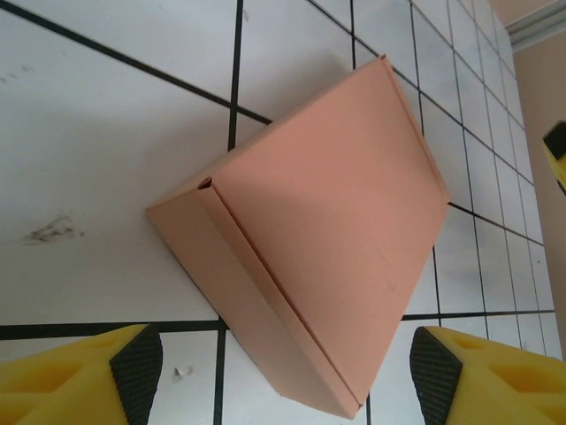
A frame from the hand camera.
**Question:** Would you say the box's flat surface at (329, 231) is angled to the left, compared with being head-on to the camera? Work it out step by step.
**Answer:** Normal (right, down, forward): [0.66, -0.19, -0.72]
Result: No.

